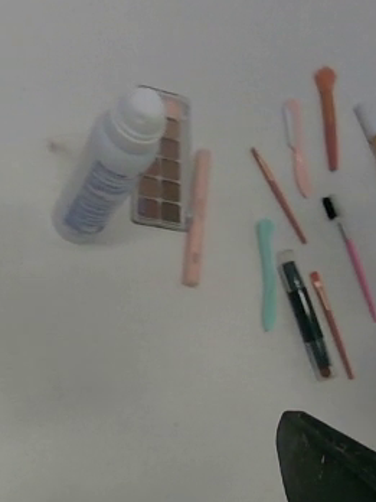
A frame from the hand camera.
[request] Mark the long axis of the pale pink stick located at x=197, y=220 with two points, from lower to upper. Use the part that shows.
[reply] x=190, y=286 and x=205, y=150
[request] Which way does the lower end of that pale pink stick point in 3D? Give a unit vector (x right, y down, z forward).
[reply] x=-0.10, y=0.88, z=-0.46
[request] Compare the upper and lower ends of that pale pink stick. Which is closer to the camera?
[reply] The lower end
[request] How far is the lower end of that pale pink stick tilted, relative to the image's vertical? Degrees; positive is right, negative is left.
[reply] -6
